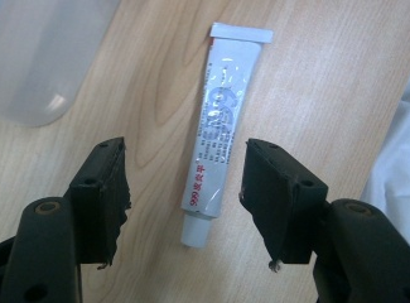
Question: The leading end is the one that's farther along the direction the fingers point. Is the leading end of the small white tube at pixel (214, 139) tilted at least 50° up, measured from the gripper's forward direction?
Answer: Yes

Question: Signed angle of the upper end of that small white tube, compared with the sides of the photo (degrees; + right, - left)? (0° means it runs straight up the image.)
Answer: 12

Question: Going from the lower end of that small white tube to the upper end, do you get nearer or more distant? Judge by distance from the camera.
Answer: More distant

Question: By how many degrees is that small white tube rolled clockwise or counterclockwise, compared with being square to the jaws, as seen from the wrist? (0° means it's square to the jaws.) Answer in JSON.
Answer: {"direction": "clockwise", "degrees": 15}

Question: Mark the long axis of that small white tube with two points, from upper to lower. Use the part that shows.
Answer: (238, 25) and (191, 247)

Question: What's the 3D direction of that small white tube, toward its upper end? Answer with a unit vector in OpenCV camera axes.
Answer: (0.21, -0.96, 0.19)

